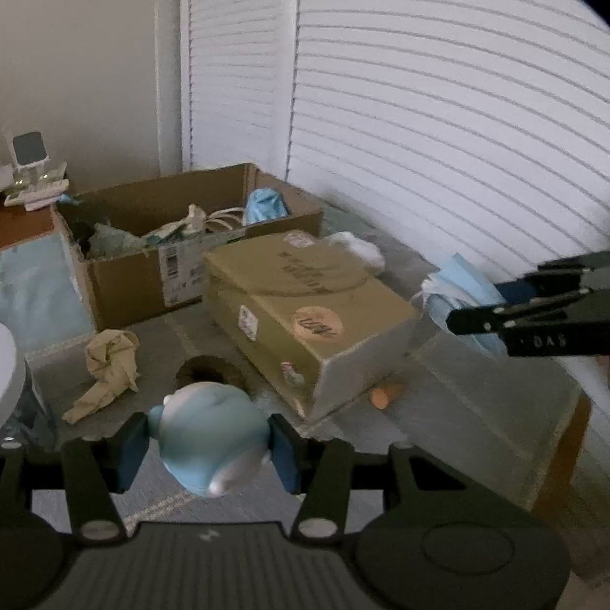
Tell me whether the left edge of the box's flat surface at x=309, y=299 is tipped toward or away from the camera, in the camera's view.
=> toward
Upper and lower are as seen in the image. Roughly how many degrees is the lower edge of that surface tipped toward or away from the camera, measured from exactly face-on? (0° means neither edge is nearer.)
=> toward by 53°
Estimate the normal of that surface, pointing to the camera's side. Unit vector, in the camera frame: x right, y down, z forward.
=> x=0.17, y=-0.78, z=-0.60
